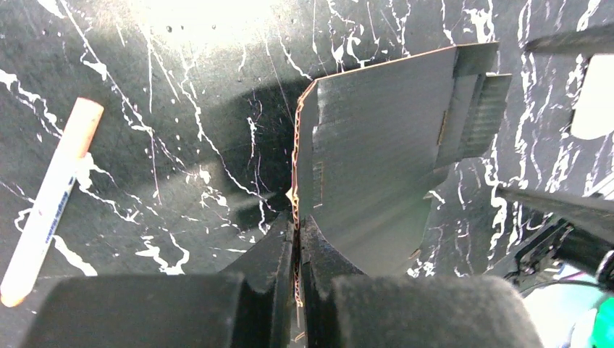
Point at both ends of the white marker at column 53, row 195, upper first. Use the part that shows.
column 91, row 100 and column 8, row 306
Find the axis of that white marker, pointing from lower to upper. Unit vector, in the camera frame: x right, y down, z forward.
[0.45, -0.89, -0.09]
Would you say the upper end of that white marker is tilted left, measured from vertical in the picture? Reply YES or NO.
NO
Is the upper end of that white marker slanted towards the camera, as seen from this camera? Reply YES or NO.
YES
